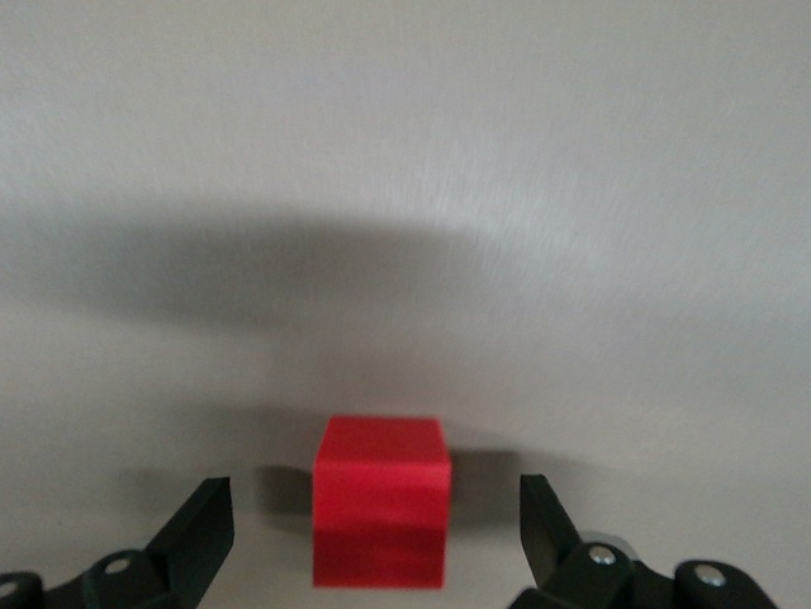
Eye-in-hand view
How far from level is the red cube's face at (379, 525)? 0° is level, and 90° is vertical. 2 degrees
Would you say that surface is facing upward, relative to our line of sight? no
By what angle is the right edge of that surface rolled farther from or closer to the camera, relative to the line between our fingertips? 1 degree farther from the camera
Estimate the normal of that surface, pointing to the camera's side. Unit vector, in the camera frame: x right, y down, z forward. (0.01, 0.11, -0.99)
